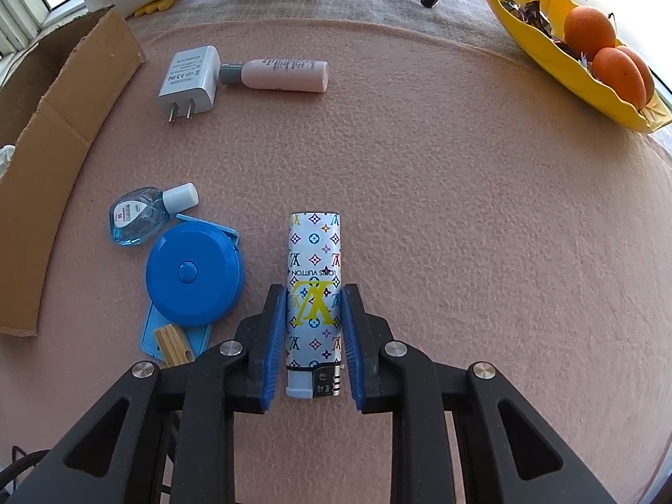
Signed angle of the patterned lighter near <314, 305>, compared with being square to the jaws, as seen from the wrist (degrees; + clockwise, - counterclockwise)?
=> 0
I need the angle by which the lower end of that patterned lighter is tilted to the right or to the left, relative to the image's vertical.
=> 0 degrees
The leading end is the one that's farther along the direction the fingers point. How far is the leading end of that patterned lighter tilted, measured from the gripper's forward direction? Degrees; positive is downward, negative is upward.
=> -58
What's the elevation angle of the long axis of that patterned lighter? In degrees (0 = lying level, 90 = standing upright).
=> 3 degrees
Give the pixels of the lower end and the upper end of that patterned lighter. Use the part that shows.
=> <314, 398> and <314, 212>
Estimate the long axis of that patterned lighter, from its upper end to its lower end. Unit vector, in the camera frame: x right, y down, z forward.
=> (0.02, 0.98, -0.18)
